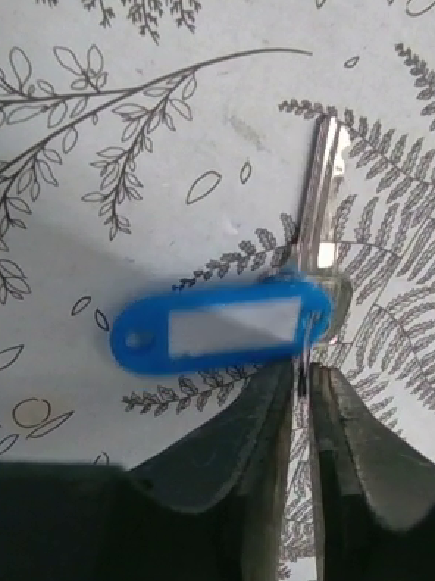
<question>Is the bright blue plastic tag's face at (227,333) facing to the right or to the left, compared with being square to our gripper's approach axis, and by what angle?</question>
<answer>right by 23 deg</answer>
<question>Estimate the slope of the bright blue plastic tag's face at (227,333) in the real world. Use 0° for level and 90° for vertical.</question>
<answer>3 deg</answer>
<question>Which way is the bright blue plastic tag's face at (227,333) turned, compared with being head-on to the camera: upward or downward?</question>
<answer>down</answer>
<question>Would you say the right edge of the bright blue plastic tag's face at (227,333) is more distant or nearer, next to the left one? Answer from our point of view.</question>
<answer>more distant</answer>
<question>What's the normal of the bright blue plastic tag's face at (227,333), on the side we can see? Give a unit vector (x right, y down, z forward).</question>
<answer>[0.26, 0.43, -0.86]</answer>
